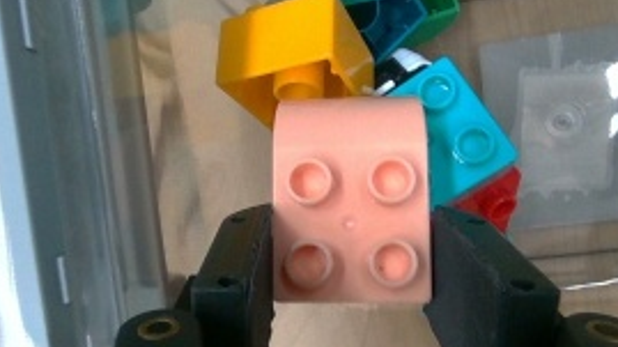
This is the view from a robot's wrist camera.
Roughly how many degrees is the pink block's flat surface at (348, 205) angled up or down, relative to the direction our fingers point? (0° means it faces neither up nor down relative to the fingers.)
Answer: 16 degrees up
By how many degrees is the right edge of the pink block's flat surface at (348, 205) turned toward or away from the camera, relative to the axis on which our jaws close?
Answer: 5 degrees toward
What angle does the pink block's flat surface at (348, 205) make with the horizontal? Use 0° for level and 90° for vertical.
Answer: 6 degrees
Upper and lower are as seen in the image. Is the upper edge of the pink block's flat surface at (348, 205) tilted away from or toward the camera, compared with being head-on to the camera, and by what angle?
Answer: 0 degrees
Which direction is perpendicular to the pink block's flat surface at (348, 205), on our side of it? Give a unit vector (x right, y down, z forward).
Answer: [-0.07, -0.07, -1.00]
